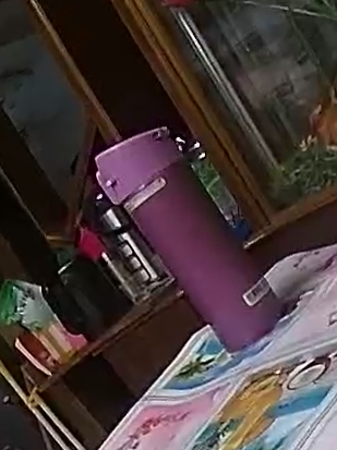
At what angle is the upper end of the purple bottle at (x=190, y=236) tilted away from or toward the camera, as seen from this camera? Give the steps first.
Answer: Ends: upper (x=123, y=135); lower (x=260, y=338)
Axis, lower to upper (right, down, forward): [-0.58, -0.81, 0.00]
Result: Toward by 2°
